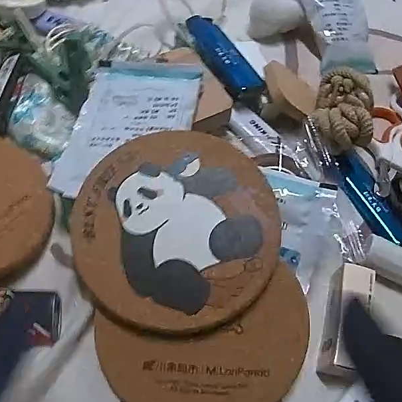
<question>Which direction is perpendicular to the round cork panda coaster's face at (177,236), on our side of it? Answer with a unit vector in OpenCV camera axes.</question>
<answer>(0.00, -0.35, -0.94)</answer>
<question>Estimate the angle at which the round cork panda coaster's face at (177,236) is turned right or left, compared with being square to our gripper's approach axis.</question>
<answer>2° left.</answer>
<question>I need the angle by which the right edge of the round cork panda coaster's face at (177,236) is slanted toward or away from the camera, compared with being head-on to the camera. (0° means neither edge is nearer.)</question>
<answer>3° toward the camera.</answer>
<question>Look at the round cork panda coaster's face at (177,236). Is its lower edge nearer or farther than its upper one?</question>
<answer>Nearer.</answer>
